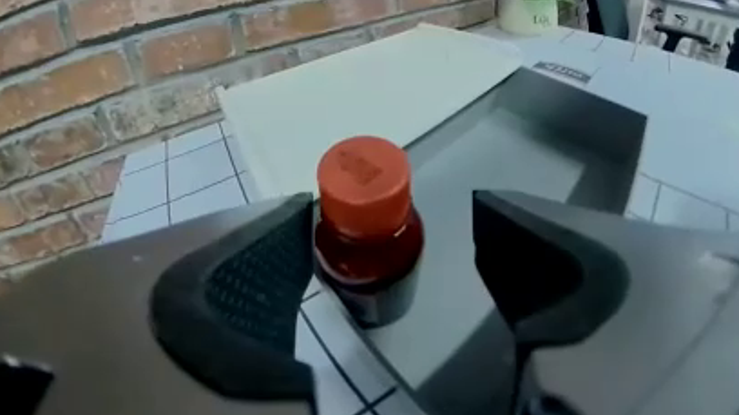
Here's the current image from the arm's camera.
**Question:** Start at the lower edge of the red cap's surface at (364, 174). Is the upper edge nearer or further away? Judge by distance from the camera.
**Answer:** further away

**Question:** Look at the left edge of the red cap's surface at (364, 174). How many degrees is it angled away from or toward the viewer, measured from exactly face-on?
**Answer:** away by 7°

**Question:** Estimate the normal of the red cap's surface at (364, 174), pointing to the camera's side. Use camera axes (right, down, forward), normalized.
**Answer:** x=-0.09, y=-0.49, z=-0.87

